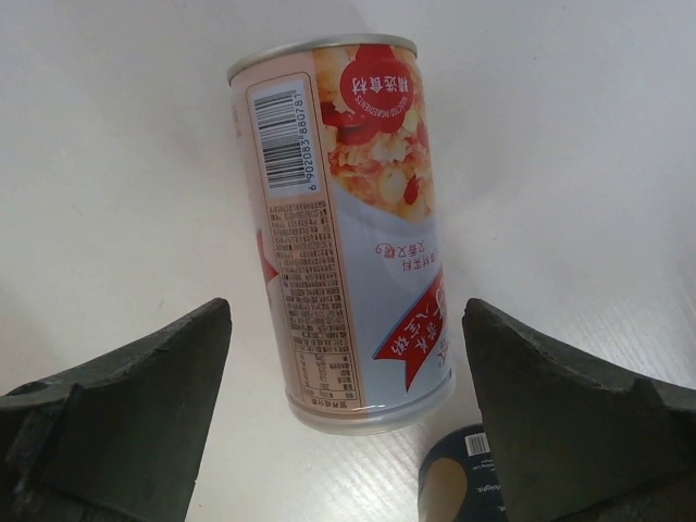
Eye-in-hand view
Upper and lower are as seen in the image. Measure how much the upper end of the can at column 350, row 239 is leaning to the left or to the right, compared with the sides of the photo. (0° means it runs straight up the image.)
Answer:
9 degrees left
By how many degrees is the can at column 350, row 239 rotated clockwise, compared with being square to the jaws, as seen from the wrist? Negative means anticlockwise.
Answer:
-11
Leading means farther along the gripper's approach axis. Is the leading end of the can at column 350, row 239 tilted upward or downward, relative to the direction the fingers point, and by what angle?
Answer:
52 degrees up
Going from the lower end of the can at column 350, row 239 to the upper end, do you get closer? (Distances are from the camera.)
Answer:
yes
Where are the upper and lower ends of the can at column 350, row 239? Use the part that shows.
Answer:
column 319, row 39 and column 379, row 431
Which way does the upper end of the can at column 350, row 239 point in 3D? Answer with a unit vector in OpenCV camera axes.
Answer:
(-0.15, -0.96, -0.22)
